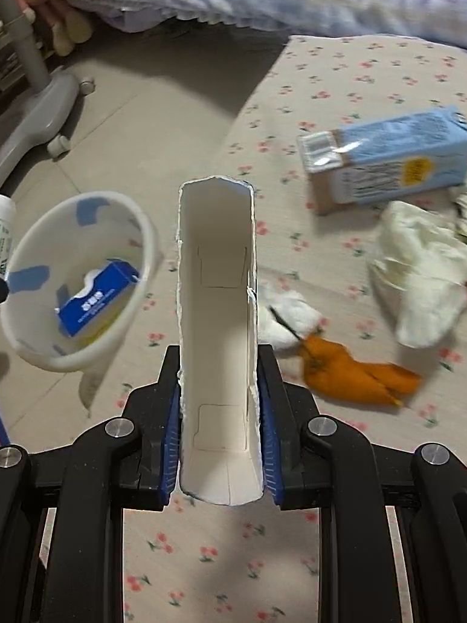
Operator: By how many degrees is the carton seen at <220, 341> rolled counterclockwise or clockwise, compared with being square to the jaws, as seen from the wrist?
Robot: 1 deg counterclockwise
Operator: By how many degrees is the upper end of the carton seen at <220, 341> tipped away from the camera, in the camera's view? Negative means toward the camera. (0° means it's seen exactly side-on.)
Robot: 5
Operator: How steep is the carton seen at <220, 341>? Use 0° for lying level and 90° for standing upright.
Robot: 12 deg
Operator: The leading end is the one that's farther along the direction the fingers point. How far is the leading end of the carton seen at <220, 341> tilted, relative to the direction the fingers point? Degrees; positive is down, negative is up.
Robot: -59
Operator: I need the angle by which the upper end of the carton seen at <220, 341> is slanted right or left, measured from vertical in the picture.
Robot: 1 deg left
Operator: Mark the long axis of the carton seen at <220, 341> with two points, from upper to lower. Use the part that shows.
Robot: <217, 176> and <223, 505>
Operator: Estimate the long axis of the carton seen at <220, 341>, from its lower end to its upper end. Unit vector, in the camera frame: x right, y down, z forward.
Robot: [-0.03, -0.99, 0.15]
